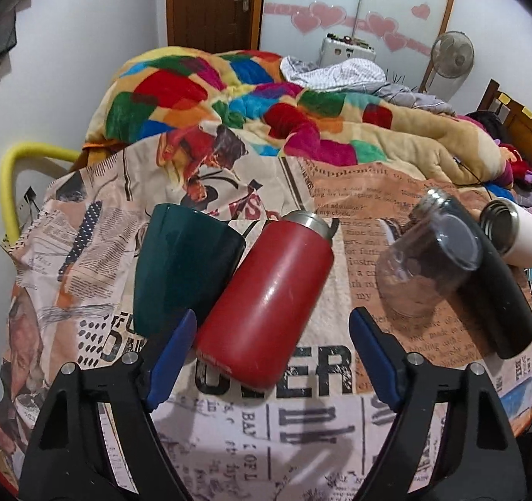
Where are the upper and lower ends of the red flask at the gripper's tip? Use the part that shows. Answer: <314, 213> and <230, 377>
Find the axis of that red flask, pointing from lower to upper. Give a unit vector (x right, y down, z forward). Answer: [0.44, -0.77, 0.46]
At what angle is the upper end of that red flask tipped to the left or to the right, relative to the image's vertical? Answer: right by 27°
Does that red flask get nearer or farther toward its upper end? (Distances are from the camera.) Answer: farther
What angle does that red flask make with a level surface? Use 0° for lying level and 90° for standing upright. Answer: 0°
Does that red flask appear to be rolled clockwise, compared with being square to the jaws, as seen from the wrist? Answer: yes
